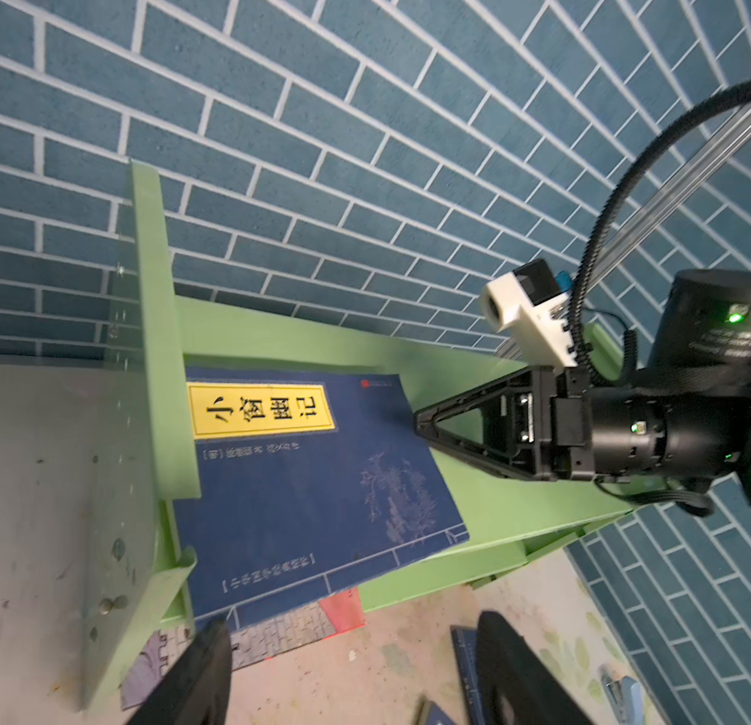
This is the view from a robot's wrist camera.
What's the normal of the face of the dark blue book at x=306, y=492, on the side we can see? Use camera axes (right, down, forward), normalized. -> [0.56, -0.59, -0.59]
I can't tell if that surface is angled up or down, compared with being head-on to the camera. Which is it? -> Up
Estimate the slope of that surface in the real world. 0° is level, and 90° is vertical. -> 4°
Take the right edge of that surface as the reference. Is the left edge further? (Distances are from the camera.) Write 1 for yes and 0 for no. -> 0
